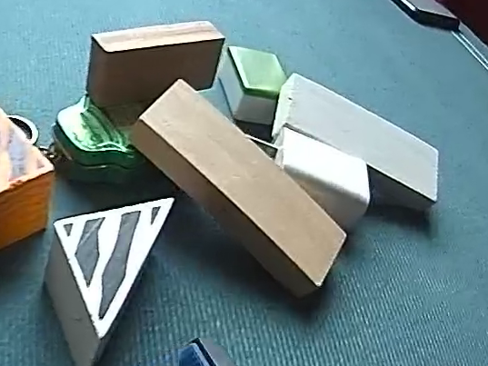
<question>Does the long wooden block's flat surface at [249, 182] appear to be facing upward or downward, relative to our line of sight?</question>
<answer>upward</answer>
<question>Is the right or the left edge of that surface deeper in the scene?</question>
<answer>the right edge</answer>
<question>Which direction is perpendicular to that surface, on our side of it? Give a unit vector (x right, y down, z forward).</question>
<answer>[0.50, -0.46, -0.73]</answer>
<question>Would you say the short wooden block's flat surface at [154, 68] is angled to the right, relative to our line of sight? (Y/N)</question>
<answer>Y</answer>
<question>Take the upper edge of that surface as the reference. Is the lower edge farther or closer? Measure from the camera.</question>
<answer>farther</answer>
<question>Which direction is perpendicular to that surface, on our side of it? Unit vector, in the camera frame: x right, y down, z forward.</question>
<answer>[0.59, 0.63, -0.50]</answer>
